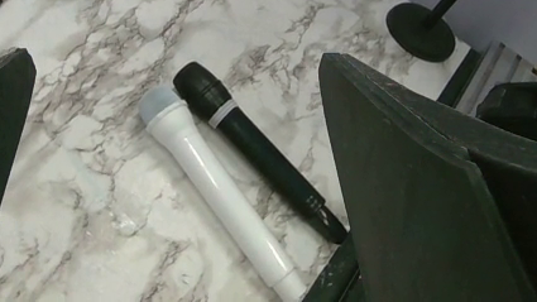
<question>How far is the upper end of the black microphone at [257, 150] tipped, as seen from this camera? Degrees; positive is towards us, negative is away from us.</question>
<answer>1</answer>
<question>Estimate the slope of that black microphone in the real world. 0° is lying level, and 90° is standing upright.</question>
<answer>4°</answer>
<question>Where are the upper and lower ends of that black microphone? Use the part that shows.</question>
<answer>[181, 70] and [344, 239]</answer>
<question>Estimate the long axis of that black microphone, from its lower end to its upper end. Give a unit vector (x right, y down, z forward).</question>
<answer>x=-0.70, y=-0.71, z=-0.02</answer>
